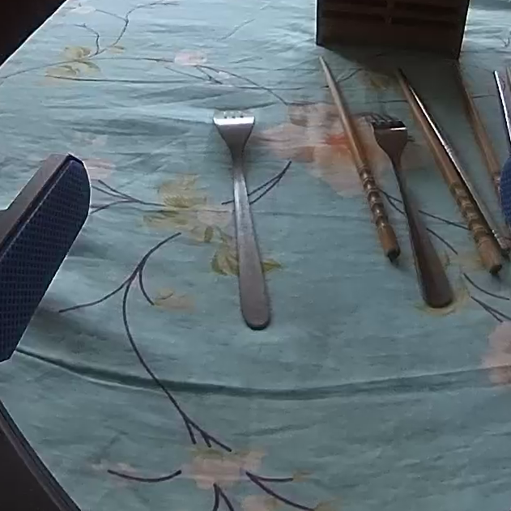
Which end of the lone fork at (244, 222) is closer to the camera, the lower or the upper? the lower end
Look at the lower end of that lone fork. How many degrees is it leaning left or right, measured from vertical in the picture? right by 7°
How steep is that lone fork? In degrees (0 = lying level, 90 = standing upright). 0°
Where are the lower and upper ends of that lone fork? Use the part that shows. (258, 330) and (232, 112)
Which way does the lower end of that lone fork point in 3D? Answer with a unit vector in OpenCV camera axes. (0.10, 0.76, -0.64)
